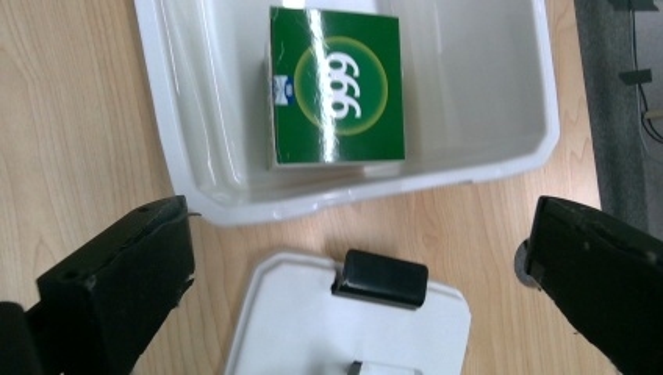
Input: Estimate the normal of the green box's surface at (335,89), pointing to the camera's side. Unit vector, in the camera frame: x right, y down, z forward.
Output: [0.23, 0.00, -0.97]
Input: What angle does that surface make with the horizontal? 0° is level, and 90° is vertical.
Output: 0°.
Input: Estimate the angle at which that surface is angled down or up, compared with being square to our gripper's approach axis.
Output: Up by 18°.
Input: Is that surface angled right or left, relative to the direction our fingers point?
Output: Right.
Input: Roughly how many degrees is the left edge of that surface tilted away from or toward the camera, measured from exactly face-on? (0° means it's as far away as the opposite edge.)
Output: Toward by 14°.
